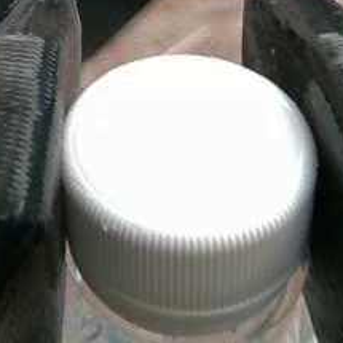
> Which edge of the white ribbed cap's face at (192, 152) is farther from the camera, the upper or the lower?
the upper edge
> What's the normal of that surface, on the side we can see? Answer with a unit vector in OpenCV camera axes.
[-0.01, -0.65, -0.76]
